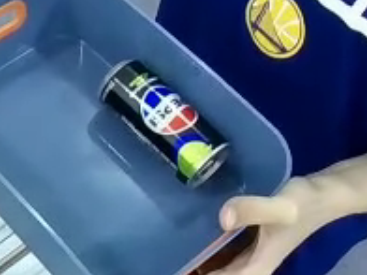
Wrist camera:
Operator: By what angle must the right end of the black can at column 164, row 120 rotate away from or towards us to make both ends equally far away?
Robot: turn it 15° away from us
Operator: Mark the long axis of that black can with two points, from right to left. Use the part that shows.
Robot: column 215, row 171 and column 112, row 71
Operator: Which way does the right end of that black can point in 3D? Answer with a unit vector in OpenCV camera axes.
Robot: x=0.69, y=0.68, z=-0.22
